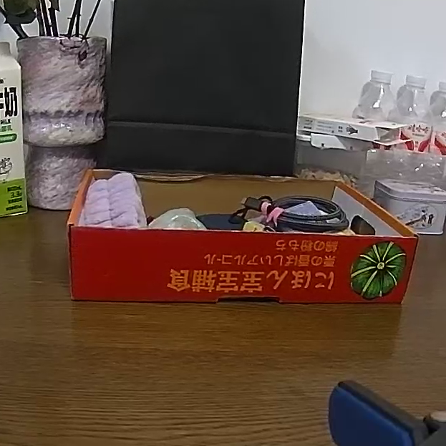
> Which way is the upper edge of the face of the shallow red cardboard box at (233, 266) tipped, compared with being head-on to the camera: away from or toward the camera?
toward
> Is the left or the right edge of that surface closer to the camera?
left
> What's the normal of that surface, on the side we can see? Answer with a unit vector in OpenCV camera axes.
x=0.15, y=0.37, z=-0.92
